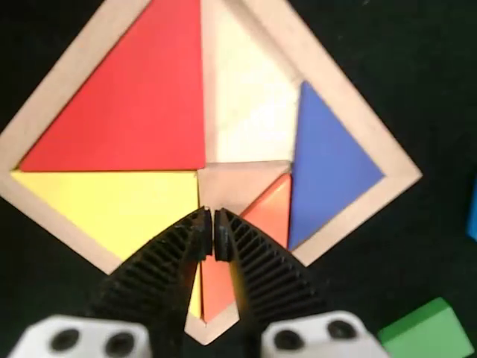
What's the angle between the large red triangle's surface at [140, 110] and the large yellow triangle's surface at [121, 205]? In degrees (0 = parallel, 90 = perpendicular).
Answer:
1°
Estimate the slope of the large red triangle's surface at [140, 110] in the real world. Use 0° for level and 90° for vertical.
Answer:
2°
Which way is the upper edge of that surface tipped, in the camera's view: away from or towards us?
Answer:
towards us
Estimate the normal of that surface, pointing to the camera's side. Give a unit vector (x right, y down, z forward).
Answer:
x=0.07, y=0.34, z=-0.94
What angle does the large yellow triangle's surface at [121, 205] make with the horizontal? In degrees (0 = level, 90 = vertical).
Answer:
1°
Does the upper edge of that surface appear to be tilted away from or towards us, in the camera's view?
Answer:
towards us
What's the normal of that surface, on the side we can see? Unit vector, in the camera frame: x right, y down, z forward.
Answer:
x=0.08, y=0.33, z=-0.94
